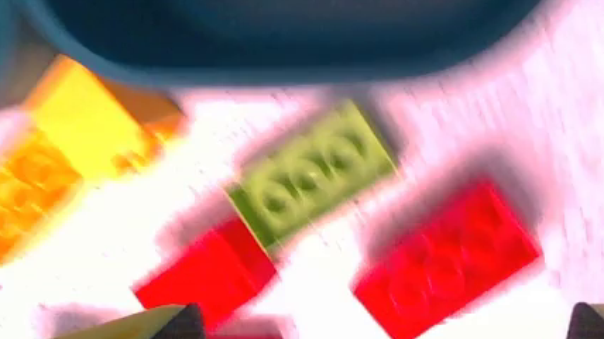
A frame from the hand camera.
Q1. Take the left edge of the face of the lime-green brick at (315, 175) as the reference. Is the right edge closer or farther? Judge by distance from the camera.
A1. Closer.

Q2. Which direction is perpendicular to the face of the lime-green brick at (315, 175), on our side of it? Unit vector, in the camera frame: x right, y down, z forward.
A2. x=-0.34, y=0.24, z=-0.91

